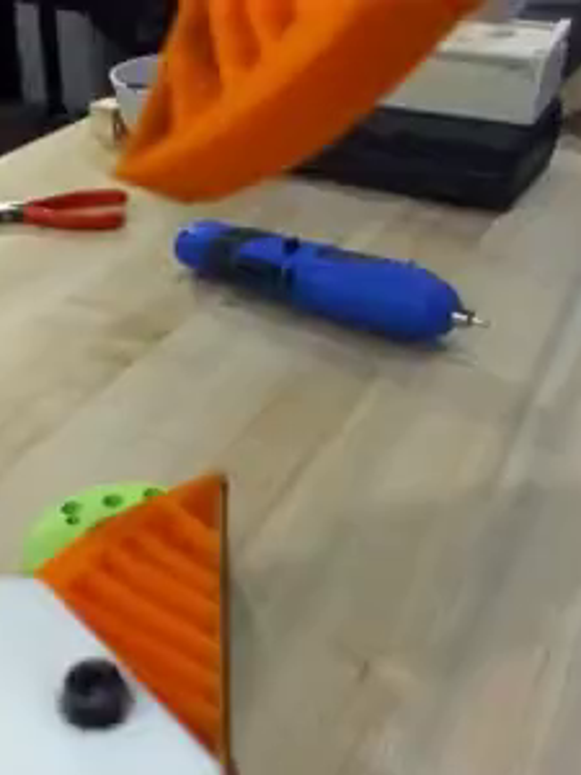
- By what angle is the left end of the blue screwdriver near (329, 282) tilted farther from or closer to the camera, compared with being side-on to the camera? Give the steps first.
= Ends: left (176, 239); right (485, 326)
Axis, right to left (right, down, forward): (-0.82, -0.30, 0.48)
Result: 29° farther.
